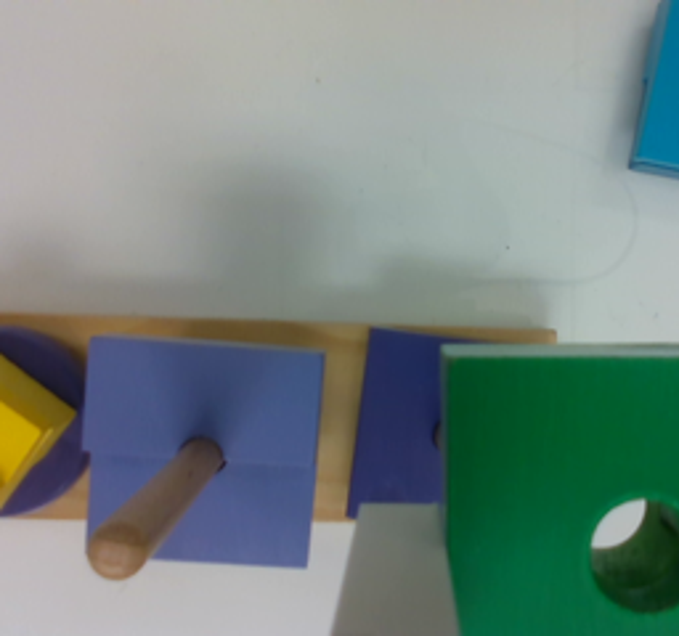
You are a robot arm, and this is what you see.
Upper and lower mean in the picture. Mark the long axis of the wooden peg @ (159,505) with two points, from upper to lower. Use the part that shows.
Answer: (216,444) and (97,572)
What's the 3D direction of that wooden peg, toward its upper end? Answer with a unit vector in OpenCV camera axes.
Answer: [0.06, -0.07, 1.00]
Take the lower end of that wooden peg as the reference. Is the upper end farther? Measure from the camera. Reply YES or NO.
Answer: YES
